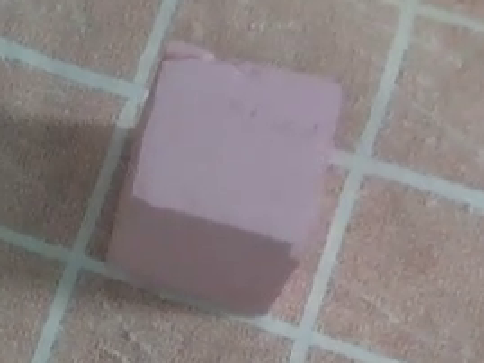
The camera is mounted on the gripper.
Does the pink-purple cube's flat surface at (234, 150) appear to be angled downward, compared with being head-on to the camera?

No

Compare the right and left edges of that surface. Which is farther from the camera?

The right edge

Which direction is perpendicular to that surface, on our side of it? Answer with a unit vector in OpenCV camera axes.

[0.23, -0.41, -0.88]

